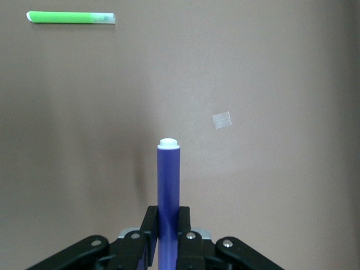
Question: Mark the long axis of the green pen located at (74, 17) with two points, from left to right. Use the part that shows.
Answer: (26, 16) and (114, 18)

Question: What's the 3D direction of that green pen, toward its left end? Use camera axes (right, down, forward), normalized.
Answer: x=-1.00, y=0.02, z=-0.08

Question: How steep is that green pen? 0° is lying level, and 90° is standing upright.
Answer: 2 degrees.

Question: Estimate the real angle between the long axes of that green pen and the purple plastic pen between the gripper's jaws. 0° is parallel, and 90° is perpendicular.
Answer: 88 degrees.

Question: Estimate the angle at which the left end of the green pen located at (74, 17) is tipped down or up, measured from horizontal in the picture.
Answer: Up by 1 degree.

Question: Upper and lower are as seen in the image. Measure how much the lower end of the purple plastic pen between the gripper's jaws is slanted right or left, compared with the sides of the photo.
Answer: 0 degrees.

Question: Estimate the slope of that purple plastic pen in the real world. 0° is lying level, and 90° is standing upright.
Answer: 3 degrees.

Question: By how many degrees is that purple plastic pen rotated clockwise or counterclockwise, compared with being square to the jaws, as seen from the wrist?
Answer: Clockwise by 2 degrees.

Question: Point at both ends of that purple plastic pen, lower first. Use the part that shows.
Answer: (167, 269) and (168, 138)

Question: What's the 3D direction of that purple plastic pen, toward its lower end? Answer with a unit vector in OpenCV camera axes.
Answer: x=-0.01, y=1.00, z=0.00

